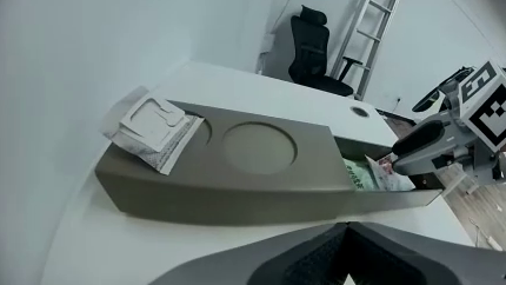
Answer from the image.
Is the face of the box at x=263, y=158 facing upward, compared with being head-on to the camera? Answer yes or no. yes
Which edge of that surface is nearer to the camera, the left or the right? left
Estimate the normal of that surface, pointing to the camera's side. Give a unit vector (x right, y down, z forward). (0.11, -0.75, -0.65)
